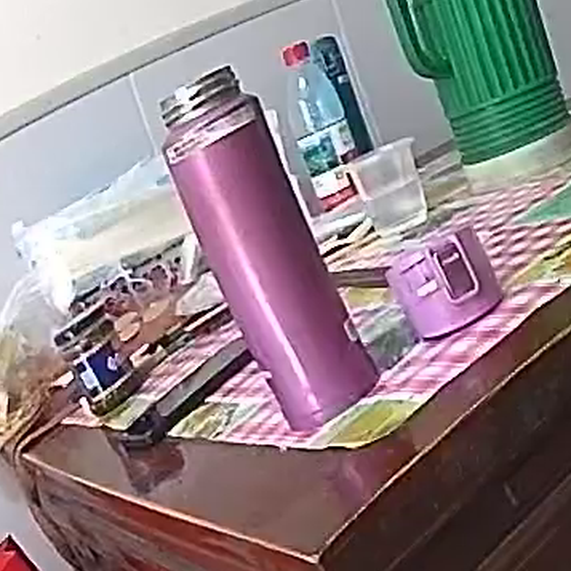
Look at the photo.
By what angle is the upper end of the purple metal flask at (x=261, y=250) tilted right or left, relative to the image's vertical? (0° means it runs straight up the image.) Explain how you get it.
Ends: upper (x=197, y=79); lower (x=340, y=417)
Result: Left by 23 degrees.
